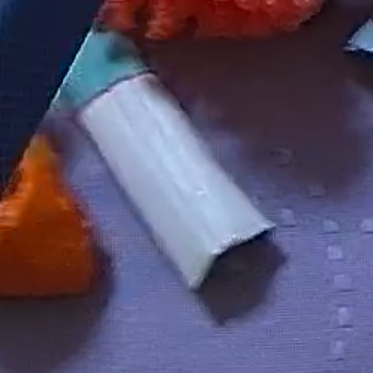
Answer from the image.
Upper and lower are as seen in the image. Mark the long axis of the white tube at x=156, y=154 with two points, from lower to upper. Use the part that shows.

x=235, y=266 and x=83, y=37

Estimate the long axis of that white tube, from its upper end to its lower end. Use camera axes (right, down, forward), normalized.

x=0.47, y=0.74, z=-0.47

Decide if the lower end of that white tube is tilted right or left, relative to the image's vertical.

right

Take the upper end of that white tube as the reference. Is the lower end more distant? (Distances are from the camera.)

no

